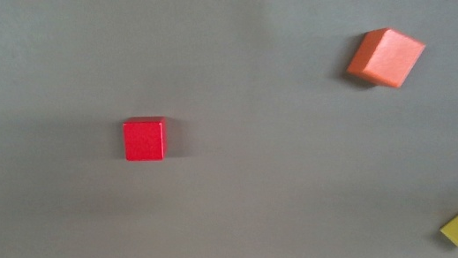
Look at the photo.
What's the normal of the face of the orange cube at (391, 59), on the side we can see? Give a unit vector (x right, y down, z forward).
[0.10, 0.16, -0.98]

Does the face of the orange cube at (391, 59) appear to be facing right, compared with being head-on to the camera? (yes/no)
Yes.

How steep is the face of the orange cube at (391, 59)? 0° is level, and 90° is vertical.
1 degree.

